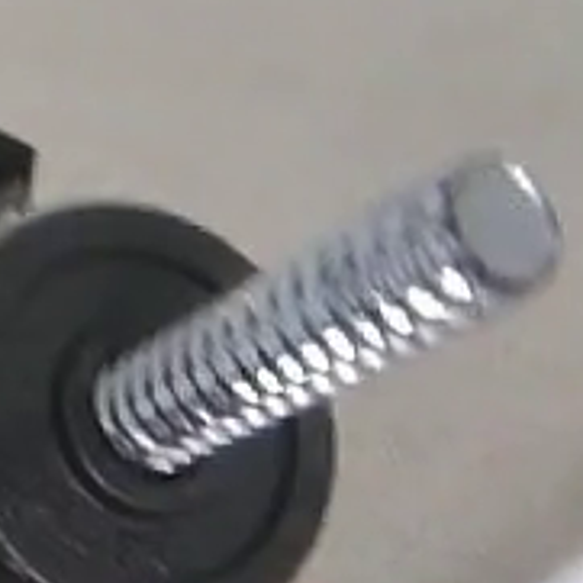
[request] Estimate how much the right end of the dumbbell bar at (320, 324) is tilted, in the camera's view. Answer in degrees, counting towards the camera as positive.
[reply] 44
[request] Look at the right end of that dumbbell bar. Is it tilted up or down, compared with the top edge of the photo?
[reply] Up.
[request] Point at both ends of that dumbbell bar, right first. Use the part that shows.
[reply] (550, 202) and (105, 438)
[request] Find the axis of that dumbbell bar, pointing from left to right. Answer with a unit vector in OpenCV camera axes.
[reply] x=0.64, y=-0.35, z=-0.68
